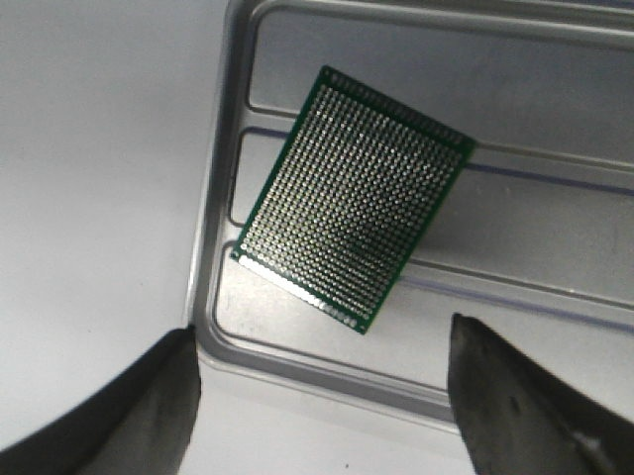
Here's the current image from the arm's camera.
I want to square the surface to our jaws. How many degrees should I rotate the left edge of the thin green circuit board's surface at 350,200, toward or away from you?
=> Turn it 12 degrees toward me
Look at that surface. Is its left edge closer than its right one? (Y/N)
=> N
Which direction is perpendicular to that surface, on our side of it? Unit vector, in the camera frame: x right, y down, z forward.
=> [-0.21, 0.12, -0.97]
